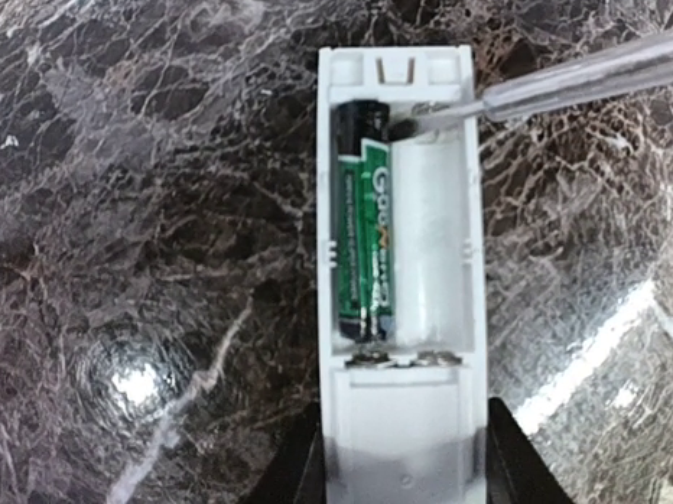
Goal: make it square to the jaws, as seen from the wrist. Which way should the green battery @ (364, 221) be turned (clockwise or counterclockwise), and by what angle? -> 0 deg
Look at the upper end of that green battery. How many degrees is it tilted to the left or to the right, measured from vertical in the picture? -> To the left by 1 deg
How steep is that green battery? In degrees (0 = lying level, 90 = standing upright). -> 4 deg
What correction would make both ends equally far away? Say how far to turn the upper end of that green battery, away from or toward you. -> Turn it toward me by 3 deg
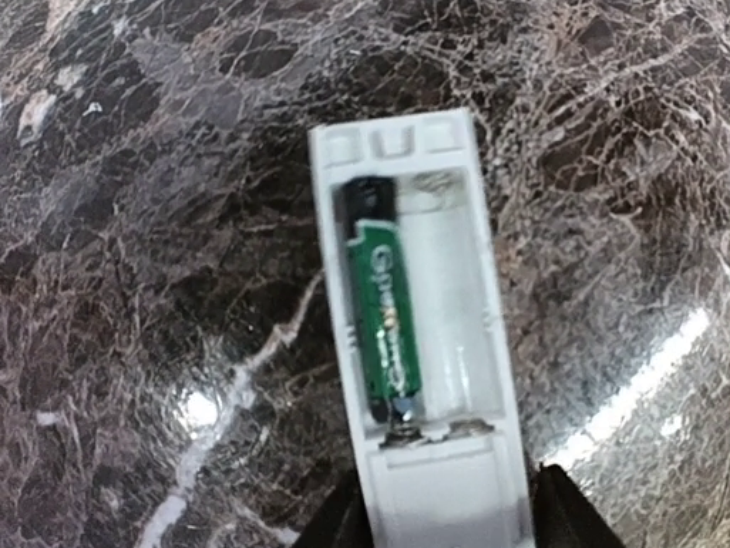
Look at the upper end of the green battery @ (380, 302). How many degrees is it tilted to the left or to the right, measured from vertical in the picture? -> To the left by 7 deg
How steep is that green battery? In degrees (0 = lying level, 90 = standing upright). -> 2 deg
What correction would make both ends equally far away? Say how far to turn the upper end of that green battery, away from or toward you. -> Turn it toward me by 3 deg
